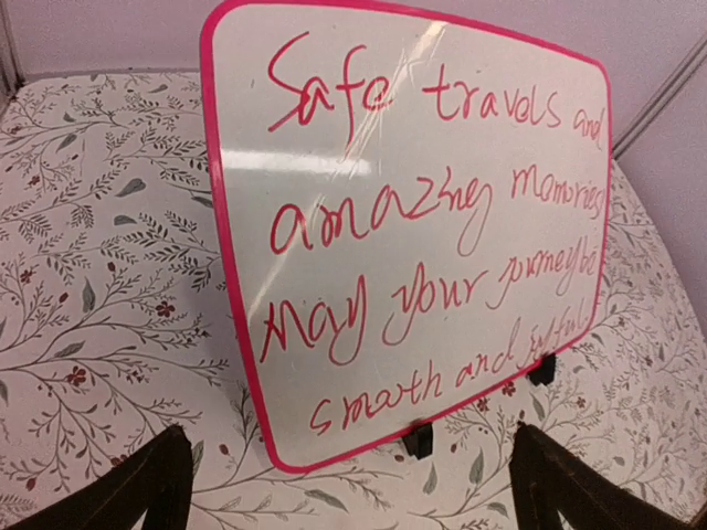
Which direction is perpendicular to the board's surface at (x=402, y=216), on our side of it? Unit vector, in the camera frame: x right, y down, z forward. x=0.44, y=0.25, z=-0.86
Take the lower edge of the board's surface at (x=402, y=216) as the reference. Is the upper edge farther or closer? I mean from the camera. Closer.
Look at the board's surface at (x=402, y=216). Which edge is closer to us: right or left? Left.
